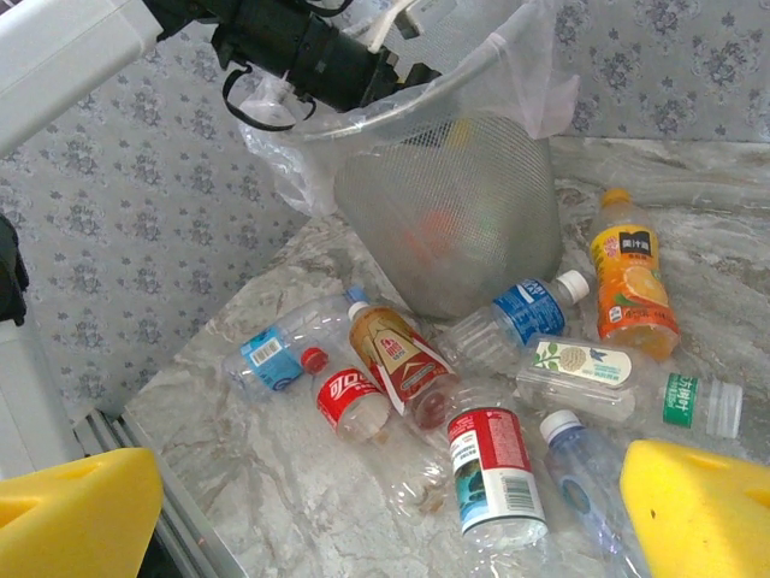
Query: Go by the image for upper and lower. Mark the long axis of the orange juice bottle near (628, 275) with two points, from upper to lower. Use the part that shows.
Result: (614, 188) and (641, 362)
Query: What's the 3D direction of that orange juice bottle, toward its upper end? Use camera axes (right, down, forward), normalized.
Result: (0.20, -0.76, 0.61)
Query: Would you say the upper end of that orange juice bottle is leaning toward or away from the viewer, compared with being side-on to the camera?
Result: away
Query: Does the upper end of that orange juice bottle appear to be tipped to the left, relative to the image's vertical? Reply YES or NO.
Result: YES
